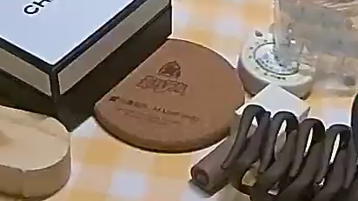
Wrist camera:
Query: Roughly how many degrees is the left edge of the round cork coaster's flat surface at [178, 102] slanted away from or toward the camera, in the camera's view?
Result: Toward by 6 degrees
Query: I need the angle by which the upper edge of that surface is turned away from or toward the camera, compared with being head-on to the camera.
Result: Away by 46 degrees
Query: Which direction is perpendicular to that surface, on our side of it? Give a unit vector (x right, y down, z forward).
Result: x=0.07, y=-0.71, z=-0.70
